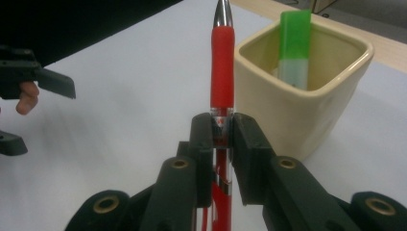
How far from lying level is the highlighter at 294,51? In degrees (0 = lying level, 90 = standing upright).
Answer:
48 degrees
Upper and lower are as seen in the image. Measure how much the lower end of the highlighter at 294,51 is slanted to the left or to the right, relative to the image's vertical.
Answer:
left by 2 degrees
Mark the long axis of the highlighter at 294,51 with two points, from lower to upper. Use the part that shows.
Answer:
292,89 and 296,9
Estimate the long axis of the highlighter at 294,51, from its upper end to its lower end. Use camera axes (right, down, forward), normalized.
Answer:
x=0.02, y=0.98, z=0.17
